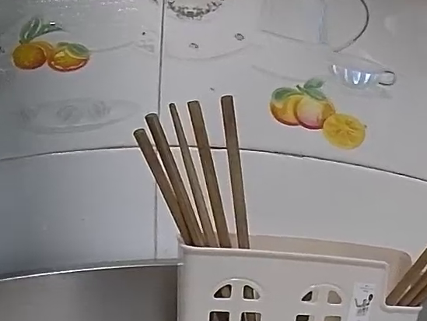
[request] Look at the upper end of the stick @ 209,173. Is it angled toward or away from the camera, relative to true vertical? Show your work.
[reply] Ends: upper 192,100; lower 226,248
Axis, lower to upper (right, down, forward): (-0.19, -0.97, -0.17)
Up: (0.04, -1.00, 0.03)
Result: Toward the camera
